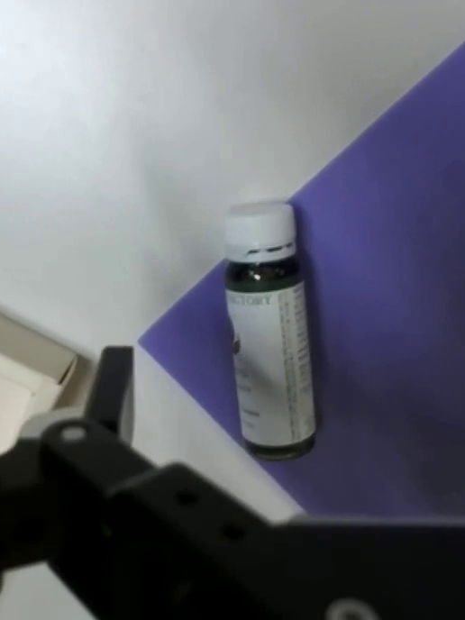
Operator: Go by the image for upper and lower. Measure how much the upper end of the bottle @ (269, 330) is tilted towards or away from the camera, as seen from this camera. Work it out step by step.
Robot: Ends: upper (256, 203); lower (281, 459)
Axis, lower to upper (right, down, forward): [-0.10, -0.96, -0.26]
Result: 18 degrees towards the camera
